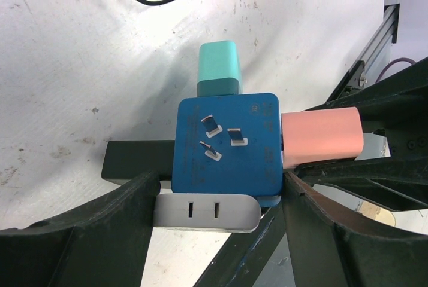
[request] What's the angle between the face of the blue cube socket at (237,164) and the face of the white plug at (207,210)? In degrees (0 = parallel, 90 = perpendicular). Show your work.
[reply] Normal (right, down, forward): [-0.18, -0.34, -0.92]
Other normal: [-0.14, -0.31, -0.94]
Result: 3°
